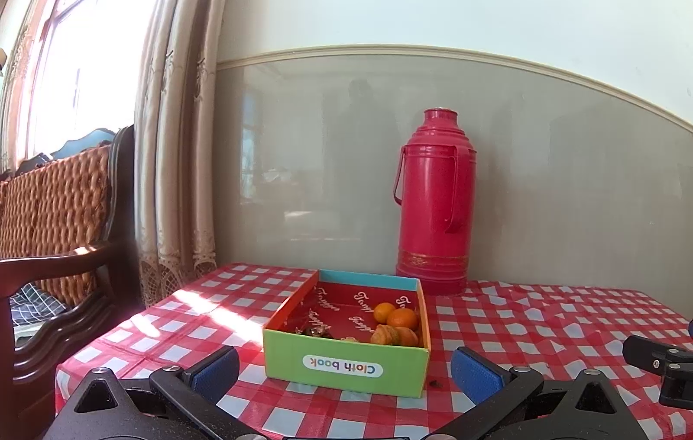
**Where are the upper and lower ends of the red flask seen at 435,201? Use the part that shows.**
435,108 and 430,294

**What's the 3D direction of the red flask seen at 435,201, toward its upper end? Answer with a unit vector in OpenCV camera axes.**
x=-0.01, y=-0.99, z=-0.12

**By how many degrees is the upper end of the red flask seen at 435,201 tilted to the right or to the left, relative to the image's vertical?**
Right by 2 degrees.

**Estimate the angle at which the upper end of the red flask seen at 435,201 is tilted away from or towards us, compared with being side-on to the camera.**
Towards by 3 degrees.

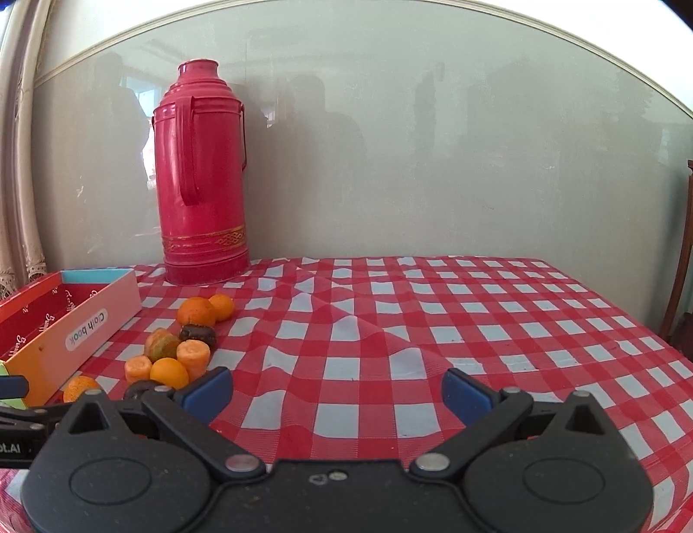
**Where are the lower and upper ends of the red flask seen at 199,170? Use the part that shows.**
211,283 and 199,59

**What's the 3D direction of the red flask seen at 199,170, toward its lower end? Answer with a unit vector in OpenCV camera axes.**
x=-0.02, y=0.94, z=0.35

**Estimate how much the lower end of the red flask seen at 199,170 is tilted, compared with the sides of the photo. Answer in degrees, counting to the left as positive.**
-3

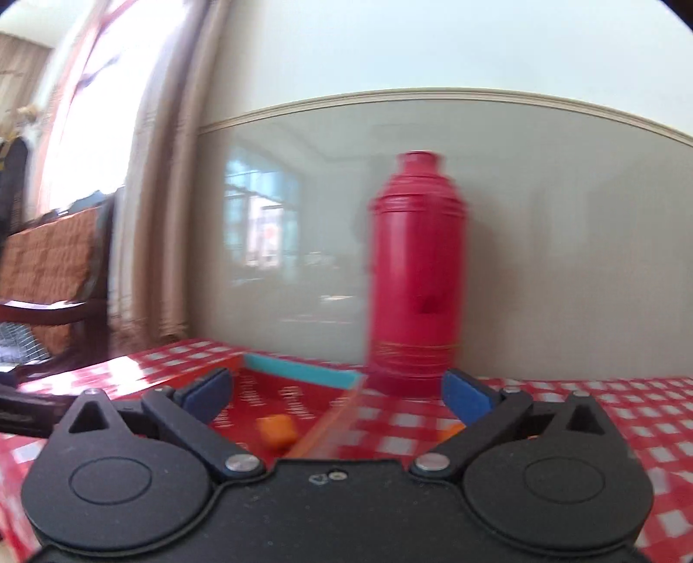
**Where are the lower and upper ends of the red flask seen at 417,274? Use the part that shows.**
405,396 and 422,151

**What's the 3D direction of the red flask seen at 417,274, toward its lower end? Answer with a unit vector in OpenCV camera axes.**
x=-0.05, y=0.99, z=0.09

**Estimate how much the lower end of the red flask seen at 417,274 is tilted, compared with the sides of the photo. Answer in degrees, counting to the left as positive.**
4

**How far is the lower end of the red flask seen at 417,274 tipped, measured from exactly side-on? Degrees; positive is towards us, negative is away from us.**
-4

